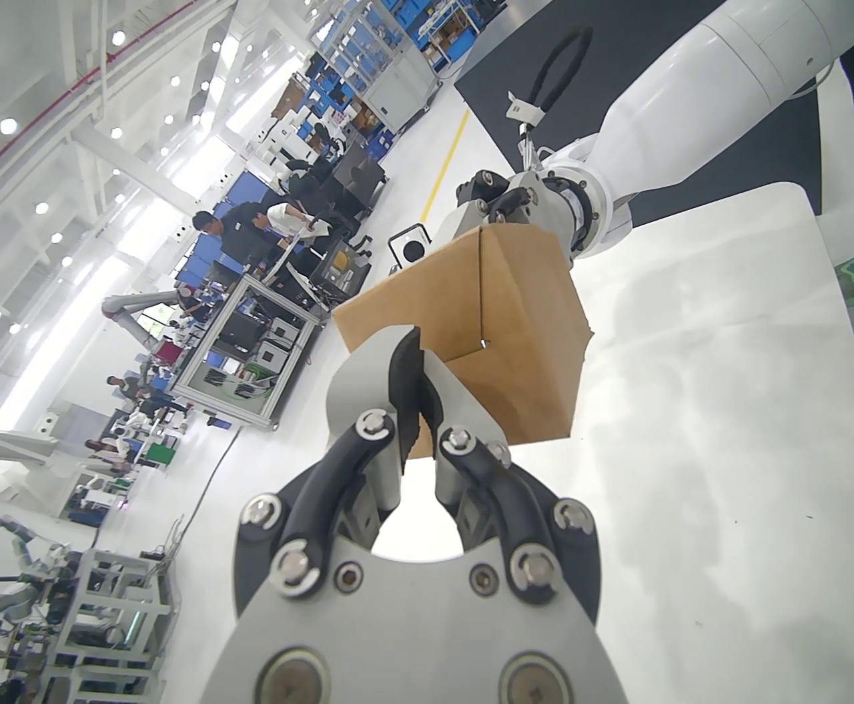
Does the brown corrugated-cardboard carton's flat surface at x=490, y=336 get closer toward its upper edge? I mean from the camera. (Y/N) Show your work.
Normal (right, down, forward): [-0.33, 0.25, -0.91]
Result: Y
